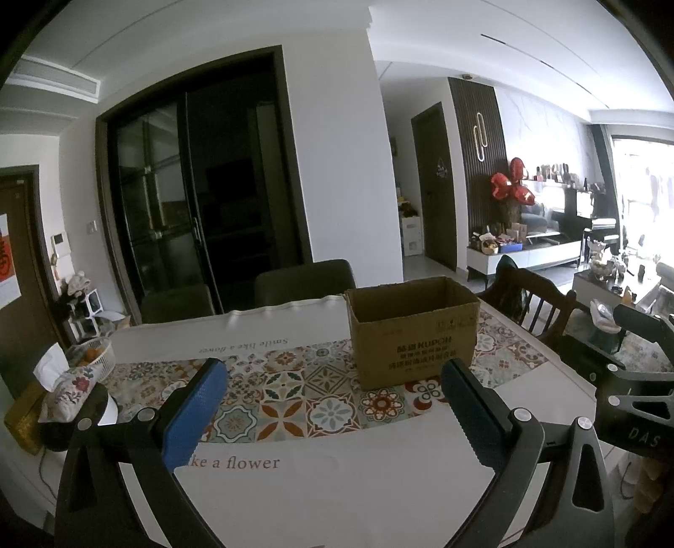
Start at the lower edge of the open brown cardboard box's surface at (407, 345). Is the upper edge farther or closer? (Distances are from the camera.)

closer

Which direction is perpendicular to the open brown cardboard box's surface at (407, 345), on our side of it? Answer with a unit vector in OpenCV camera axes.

x=0.06, y=0.32, z=-0.95

